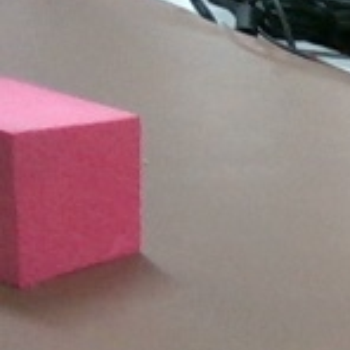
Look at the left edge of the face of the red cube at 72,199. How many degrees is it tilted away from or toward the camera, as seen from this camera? 50 deg toward.
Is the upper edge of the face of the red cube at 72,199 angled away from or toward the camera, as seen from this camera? Toward.
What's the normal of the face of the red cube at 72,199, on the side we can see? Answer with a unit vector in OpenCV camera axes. [0.79, 0.21, -0.58]
